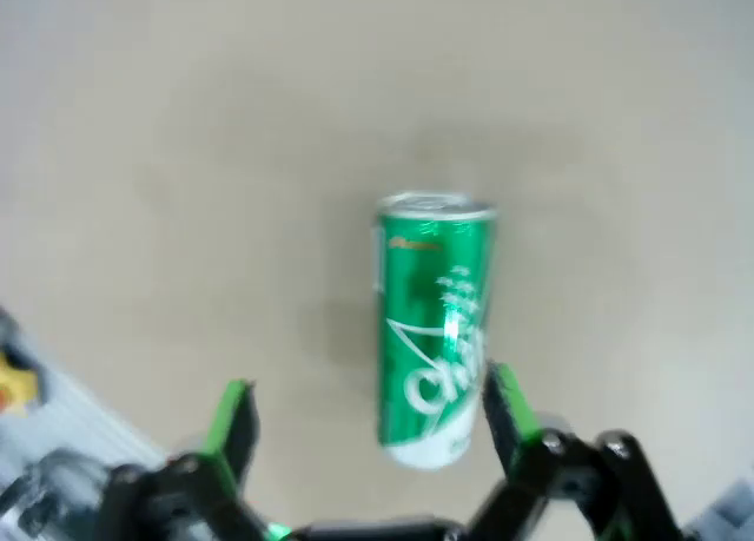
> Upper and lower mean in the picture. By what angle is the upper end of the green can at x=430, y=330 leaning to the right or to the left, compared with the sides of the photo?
0 degrees
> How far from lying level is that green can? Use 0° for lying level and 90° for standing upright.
3 degrees
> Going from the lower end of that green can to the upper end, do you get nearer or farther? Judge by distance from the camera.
nearer
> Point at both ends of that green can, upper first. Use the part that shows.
x=427, y=192 and x=429, y=468
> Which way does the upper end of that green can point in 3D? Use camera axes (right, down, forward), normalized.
x=-0.05, y=-0.96, z=-0.28
